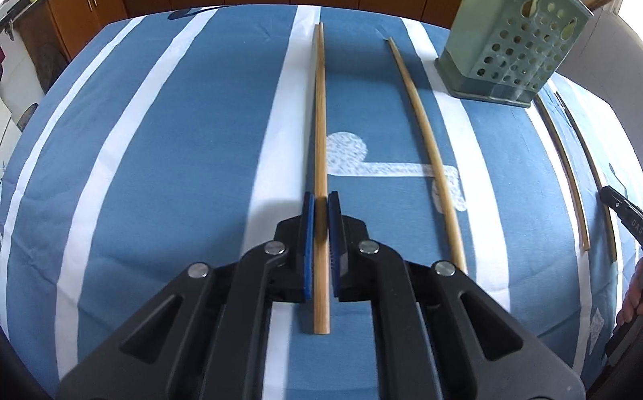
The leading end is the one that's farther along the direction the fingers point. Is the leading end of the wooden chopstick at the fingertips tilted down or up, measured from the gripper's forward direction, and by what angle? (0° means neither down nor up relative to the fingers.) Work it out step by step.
Ends: upper x=319, y=23; lower x=321, y=334
Axis, lower to upper (right, down, forward): [-0.01, -0.92, 0.40]
Fingers: [-0.01, -0.49, 0.87]
Result: 37° up
